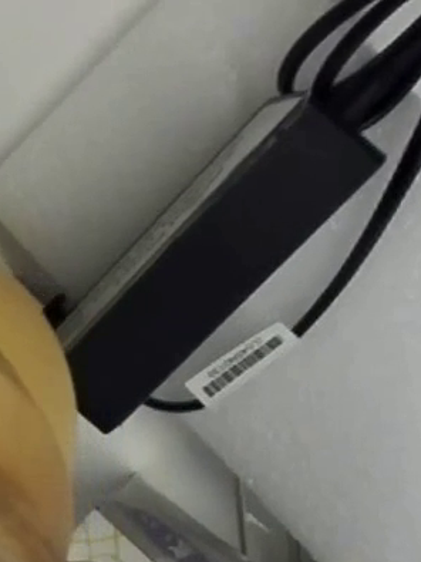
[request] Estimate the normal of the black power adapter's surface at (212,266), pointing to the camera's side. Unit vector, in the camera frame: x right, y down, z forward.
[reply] x=0.24, y=0.15, z=-0.96
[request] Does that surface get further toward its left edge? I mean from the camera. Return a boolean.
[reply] False
